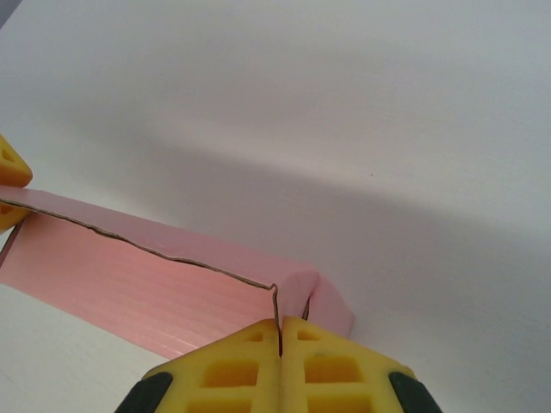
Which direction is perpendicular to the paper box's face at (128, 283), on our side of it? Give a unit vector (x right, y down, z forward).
(-0.35, -0.18, -0.92)
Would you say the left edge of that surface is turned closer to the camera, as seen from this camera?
no
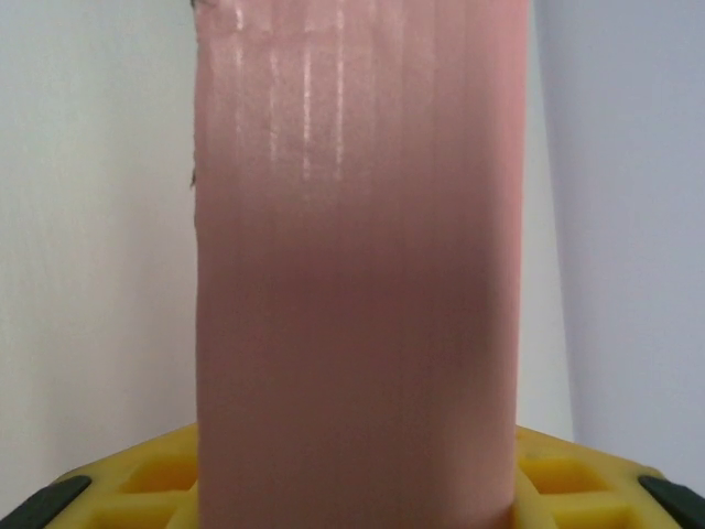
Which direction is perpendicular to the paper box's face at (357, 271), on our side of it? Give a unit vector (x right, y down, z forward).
(0.02, 0.05, -1.00)
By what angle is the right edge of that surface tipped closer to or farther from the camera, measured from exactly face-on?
2° farther
